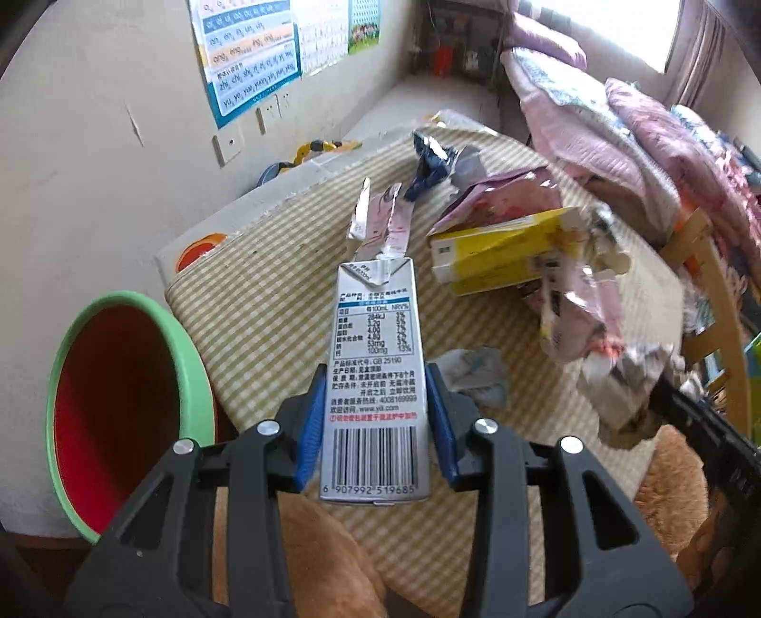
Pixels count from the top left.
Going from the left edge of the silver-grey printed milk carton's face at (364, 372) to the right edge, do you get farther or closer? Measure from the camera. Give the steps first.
Normal (right, down, forward): (-0.16, -0.59, -0.79)
Result: Closer.
